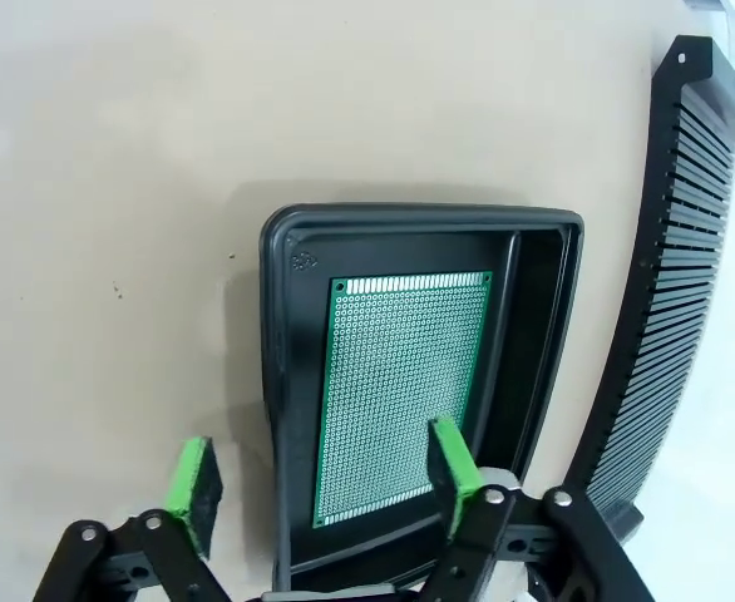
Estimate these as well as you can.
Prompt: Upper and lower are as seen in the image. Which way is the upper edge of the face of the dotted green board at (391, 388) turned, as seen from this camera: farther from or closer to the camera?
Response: closer

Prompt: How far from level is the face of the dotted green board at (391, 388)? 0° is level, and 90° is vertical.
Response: 0°

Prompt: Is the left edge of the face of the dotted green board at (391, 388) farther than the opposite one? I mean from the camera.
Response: nope

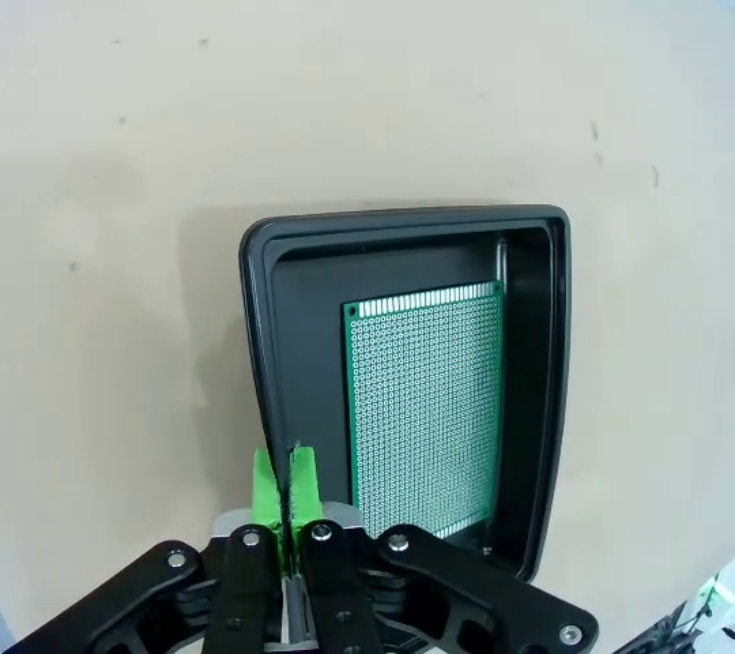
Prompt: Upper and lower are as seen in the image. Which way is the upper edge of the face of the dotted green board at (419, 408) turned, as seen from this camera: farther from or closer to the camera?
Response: closer

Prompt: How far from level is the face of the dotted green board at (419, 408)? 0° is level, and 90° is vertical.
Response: 6°

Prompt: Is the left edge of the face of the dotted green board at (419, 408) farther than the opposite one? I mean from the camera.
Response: nope

